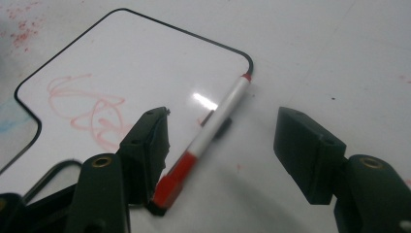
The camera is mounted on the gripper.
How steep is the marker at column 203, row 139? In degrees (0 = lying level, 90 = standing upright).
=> 2°
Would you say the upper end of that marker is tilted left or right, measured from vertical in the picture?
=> right
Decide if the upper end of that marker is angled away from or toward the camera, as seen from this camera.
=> away
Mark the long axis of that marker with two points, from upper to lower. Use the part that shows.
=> column 249, row 74 and column 154, row 208
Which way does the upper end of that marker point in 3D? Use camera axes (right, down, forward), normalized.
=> x=0.56, y=-0.77, z=0.32
